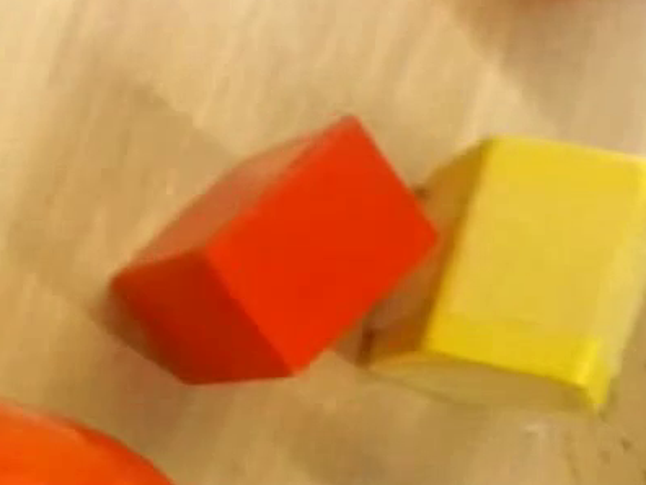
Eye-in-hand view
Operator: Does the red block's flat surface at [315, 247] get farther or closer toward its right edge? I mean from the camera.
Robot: farther
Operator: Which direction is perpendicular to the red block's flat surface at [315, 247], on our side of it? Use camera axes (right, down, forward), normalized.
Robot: [0.57, -0.10, -0.81]
